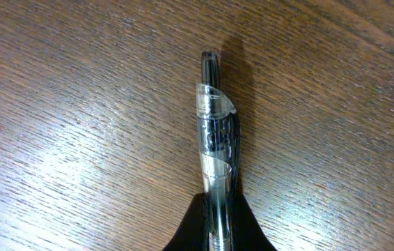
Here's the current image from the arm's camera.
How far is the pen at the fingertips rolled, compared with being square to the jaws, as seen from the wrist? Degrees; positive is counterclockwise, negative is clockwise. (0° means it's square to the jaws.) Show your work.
Ends: upper (x=211, y=51); lower (x=224, y=250)
Axis, lower to upper (right, down, forward): x=-0.08, y=-0.97, z=-0.21
Fingers: x=0.11, y=-0.44, z=0.89
Result: 4

